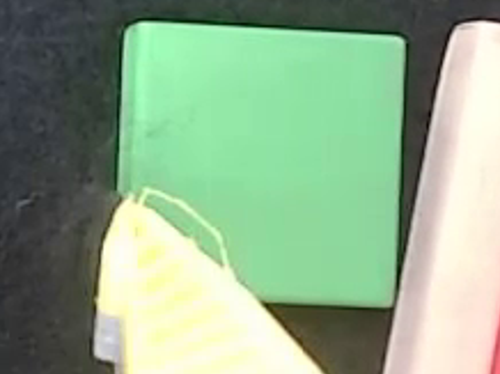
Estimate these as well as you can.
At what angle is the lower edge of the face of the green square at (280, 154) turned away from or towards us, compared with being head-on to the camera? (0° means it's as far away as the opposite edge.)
Away by 1 degree

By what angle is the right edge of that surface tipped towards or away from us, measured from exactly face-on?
Away by 19 degrees

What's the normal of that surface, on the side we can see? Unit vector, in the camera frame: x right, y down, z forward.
[0.30, 0.05, -0.95]

